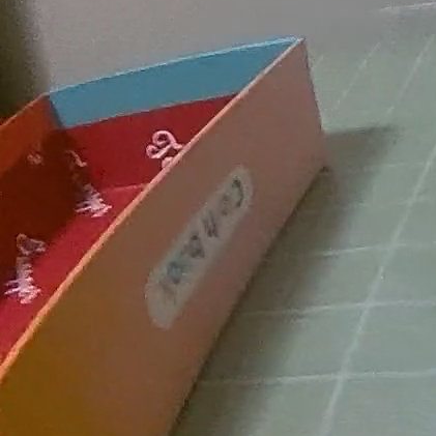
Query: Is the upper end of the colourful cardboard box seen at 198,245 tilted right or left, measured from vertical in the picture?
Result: right
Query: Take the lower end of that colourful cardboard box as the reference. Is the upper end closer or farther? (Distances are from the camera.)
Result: farther
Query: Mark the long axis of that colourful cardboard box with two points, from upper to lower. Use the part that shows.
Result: 253,174 and 147,318
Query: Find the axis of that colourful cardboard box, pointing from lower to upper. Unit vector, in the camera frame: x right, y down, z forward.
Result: (0.43, -0.49, 0.76)
